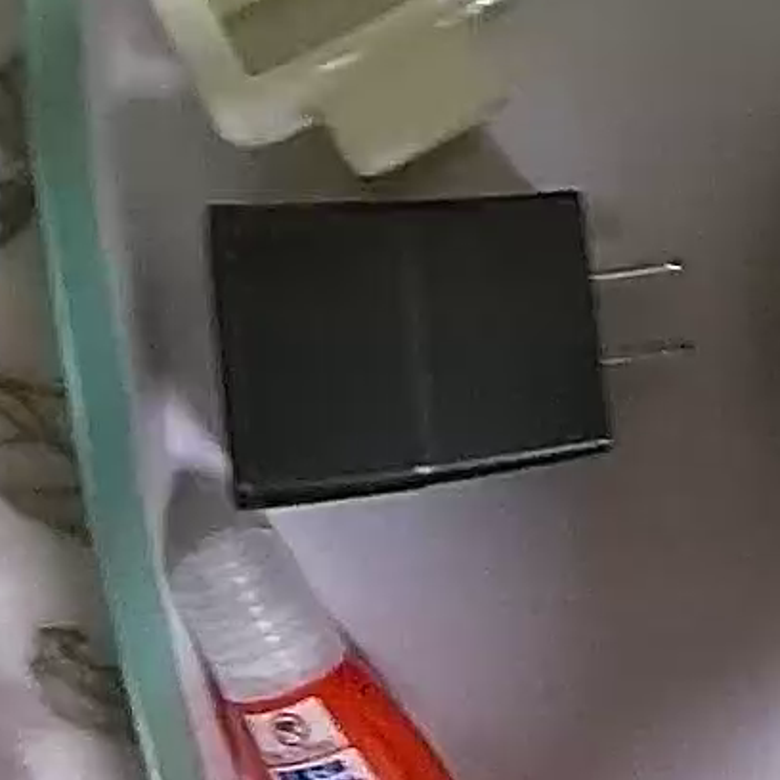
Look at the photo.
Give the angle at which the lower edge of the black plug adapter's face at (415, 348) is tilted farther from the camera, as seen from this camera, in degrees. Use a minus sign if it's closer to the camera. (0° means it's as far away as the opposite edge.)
5

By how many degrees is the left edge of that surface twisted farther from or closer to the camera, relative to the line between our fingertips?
closer to the camera by 5°

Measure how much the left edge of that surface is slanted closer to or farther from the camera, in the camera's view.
closer to the camera by 6°

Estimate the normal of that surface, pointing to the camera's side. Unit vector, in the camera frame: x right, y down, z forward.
[0.08, 0.12, -0.99]

